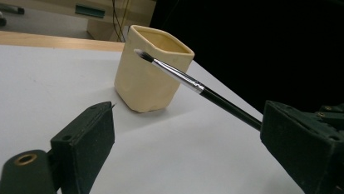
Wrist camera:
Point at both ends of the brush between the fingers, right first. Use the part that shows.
(261, 127) and (135, 49)
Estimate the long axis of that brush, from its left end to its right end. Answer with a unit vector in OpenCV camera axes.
(0.83, 0.48, 0.28)
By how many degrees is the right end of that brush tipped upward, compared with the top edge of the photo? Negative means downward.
-32
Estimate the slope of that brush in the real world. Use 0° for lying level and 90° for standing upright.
11°
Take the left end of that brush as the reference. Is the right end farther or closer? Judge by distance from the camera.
farther
